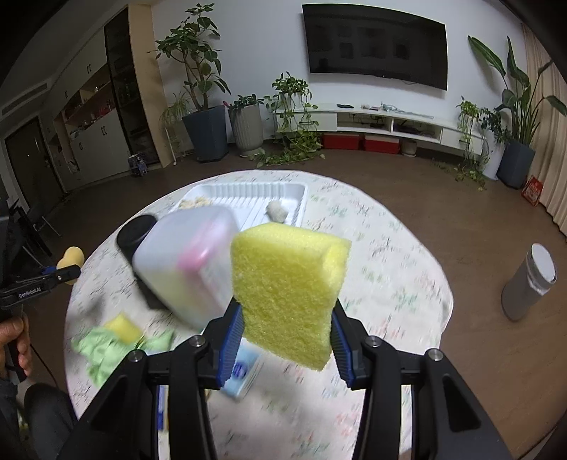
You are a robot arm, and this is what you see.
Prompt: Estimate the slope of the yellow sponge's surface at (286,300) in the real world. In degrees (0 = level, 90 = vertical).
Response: 60 deg

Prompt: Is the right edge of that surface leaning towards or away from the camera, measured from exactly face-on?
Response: towards

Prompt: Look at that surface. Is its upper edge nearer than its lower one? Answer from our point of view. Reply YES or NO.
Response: YES

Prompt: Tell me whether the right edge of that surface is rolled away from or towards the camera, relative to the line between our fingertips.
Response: towards

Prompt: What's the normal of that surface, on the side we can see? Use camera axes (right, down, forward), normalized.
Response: x=-0.47, y=0.12, z=-0.87

